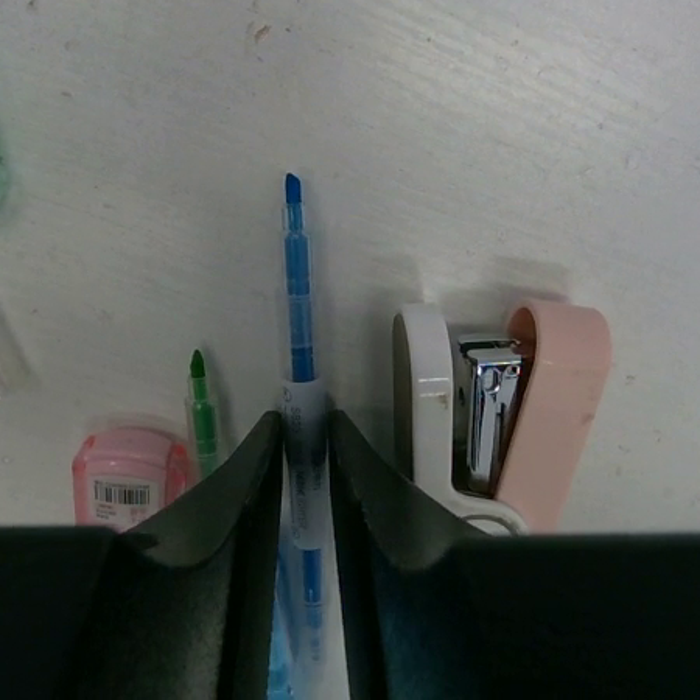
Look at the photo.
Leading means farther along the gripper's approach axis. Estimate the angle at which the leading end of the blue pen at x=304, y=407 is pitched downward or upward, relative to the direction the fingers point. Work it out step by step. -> Ends: upper x=294, y=174; lower x=316, y=658
Axis, lower to upper (right, down, forward): [-0.02, -0.93, -0.36]
Fingers: [-0.04, -0.78, 0.62]
Result: 60° upward.
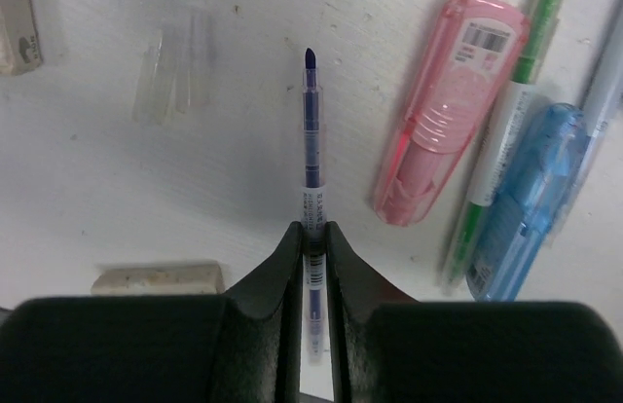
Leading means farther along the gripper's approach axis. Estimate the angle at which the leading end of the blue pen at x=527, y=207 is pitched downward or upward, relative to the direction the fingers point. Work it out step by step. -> Ends: upper x=575, y=106; lower x=481, y=301
Axis, lower to upper (right, down, forward): [0.19, -0.87, -0.46]
Fingers: [0.01, -0.81, 0.59]
Result: 64° upward.
